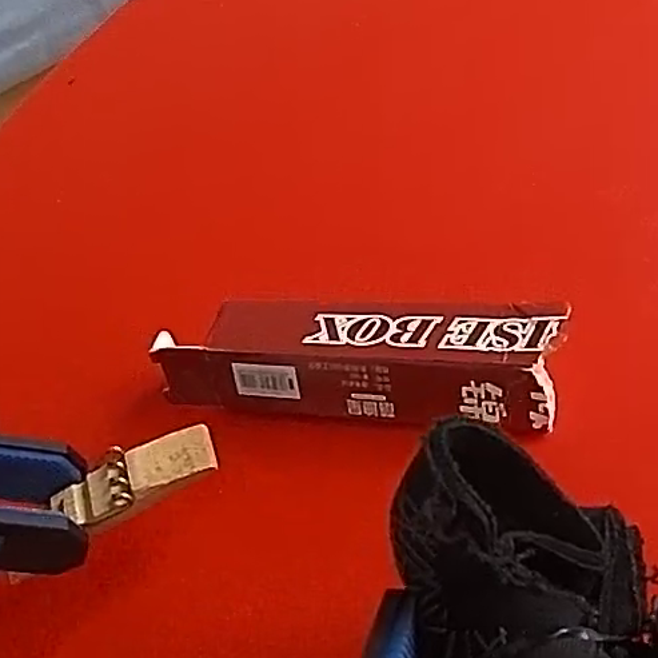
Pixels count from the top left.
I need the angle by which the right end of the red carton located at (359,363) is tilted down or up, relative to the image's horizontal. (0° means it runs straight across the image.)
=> 0 deg
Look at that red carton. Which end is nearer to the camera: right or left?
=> Right
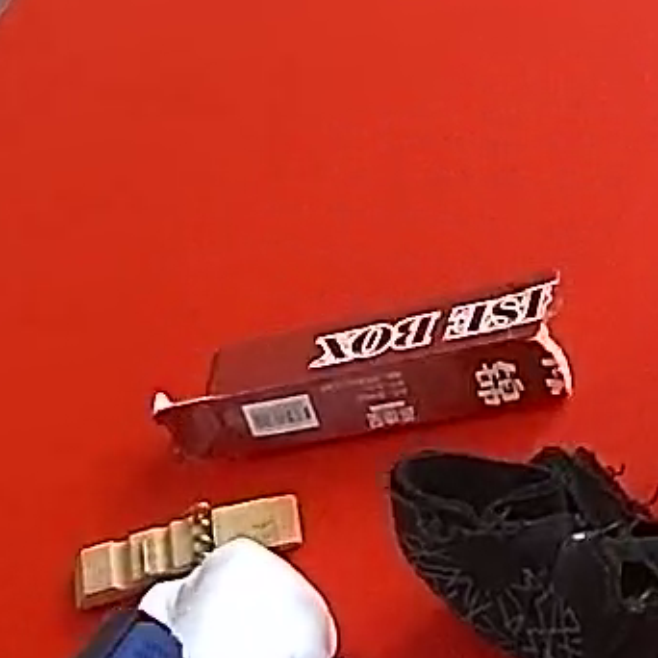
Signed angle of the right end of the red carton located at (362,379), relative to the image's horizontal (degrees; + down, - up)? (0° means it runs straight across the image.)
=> -12
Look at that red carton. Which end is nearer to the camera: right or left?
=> Right
